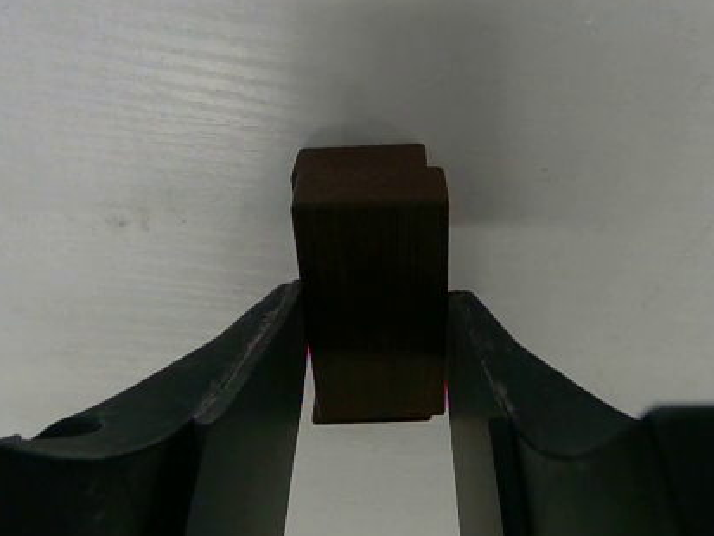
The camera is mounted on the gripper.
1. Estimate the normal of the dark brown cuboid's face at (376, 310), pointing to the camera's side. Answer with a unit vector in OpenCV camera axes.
x=-0.06, y=0.57, z=-0.82
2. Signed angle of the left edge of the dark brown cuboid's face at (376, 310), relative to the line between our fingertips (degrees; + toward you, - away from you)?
0
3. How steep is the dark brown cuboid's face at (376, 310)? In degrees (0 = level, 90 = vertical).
1°.
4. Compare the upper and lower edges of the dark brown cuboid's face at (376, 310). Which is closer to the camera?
Upper.
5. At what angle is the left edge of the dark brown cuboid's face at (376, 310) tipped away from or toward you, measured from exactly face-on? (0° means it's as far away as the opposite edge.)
3° away.
